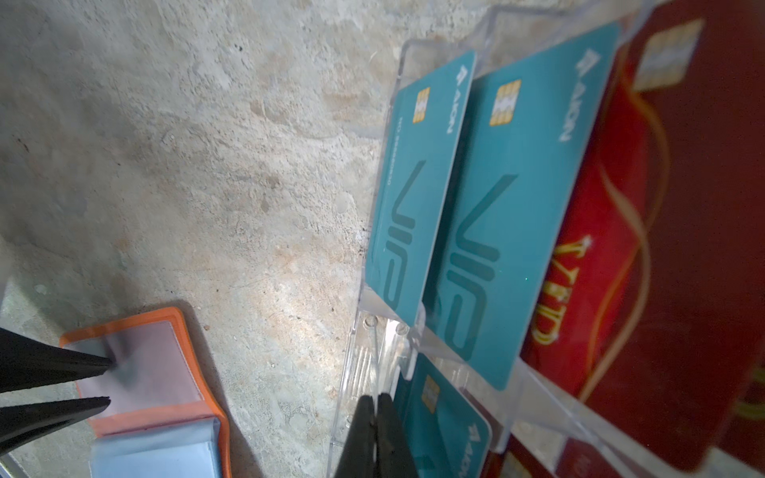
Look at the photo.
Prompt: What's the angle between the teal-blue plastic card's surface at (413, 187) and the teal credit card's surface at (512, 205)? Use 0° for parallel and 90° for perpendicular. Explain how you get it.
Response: Normal (right, down, forward): (-0.87, -0.10, -0.48)
Other normal: (-0.87, -0.10, -0.48)
Result: 0 degrees

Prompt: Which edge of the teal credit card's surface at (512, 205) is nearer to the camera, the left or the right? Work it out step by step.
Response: Normal (right, down, forward): (-0.87, -0.10, -0.48)
Result: right

